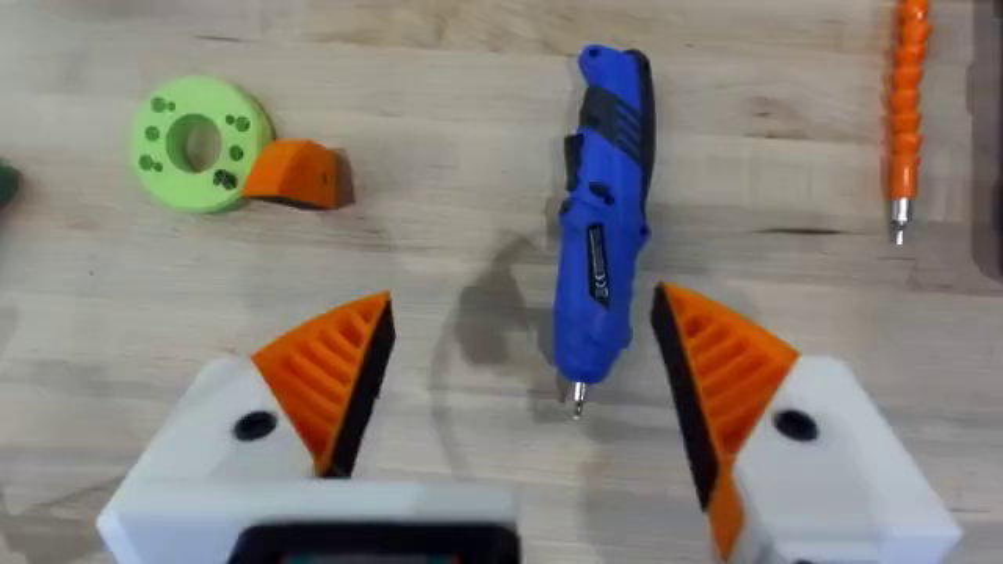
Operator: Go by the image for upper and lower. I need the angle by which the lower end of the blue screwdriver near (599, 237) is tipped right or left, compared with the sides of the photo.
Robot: 7 deg left.
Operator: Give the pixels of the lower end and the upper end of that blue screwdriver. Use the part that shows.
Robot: (576, 417) and (623, 47)
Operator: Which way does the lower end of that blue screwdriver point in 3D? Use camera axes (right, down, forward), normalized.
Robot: x=-0.13, y=0.99, z=-0.01
